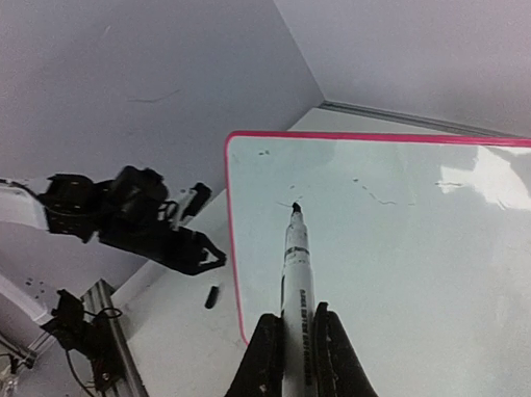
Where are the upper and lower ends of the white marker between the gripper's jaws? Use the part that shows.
(299, 203) and (297, 396)
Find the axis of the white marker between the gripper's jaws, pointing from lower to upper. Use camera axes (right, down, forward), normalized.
[0.09, -0.59, 0.80]
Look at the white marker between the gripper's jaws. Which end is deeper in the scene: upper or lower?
Upper
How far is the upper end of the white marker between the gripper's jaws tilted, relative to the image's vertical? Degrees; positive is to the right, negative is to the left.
1
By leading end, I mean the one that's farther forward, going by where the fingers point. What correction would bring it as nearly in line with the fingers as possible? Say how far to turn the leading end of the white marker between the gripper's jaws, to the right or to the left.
Turn it 1° left
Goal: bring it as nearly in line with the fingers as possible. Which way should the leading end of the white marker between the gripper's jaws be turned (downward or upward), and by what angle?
Turn it 2° down
